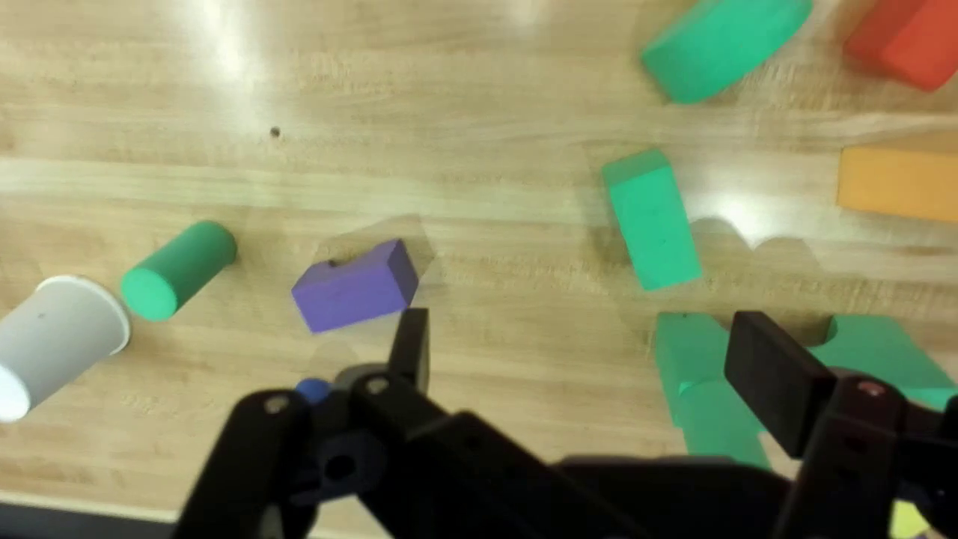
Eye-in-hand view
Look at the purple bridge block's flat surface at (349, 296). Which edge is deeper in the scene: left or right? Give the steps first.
Normal (right, down, forward): (-0.11, 0.49, -0.87)
Result: the left edge
